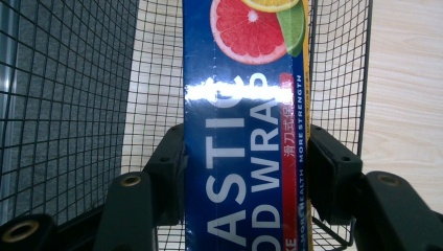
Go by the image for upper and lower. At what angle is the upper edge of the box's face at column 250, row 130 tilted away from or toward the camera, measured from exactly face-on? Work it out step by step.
Normal (right, down, forward): x=-0.06, y=-0.03, z=-1.00
Result: 0°.

